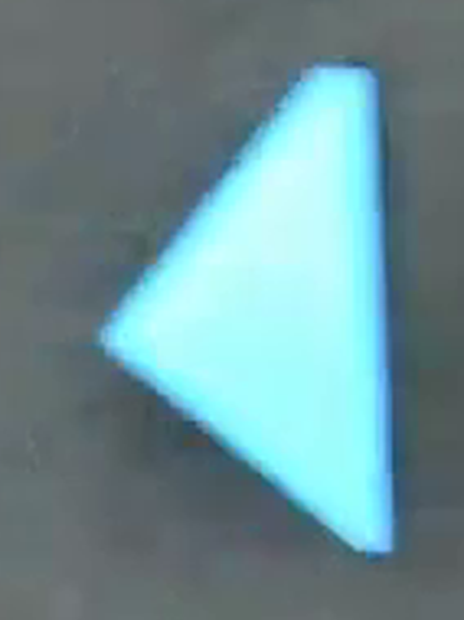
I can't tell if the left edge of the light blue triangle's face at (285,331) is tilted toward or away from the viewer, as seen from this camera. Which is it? Toward
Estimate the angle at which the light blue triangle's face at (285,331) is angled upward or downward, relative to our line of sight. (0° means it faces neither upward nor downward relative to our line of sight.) Down by 7°
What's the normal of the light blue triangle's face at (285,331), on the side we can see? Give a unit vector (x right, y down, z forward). (0.16, 0.11, -0.98)
